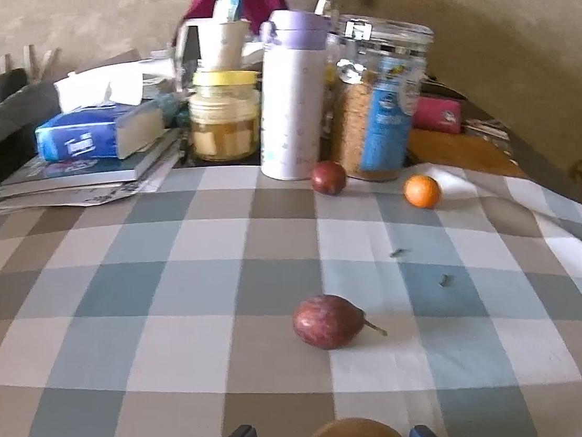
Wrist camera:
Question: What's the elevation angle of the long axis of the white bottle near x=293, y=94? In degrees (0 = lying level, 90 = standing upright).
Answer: 87 deg

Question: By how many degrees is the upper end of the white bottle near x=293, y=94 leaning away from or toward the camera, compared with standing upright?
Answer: 2 deg away

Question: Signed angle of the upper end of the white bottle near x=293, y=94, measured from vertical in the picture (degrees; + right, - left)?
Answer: 7

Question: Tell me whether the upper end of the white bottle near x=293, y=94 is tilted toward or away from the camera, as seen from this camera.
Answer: Toward

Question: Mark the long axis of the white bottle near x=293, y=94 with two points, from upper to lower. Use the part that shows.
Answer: x=304, y=11 and x=285, y=180

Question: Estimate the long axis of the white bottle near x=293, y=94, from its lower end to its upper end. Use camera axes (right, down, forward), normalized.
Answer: x=0.07, y=-0.87, z=-0.49

